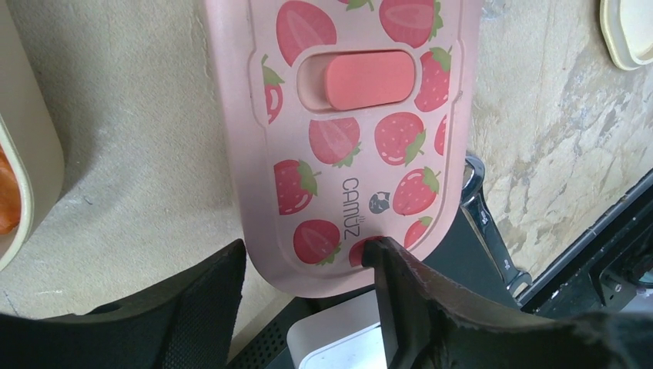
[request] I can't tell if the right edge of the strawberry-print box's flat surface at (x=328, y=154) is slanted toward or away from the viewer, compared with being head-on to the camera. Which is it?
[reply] Away.
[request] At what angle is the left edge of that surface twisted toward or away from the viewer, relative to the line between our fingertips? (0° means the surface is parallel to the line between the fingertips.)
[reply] Toward by 22 degrees.
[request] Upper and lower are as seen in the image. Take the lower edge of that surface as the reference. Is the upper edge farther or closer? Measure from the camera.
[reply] Closer.
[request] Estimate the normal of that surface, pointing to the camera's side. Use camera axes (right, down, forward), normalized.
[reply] [0.37, 0.35, -0.86]
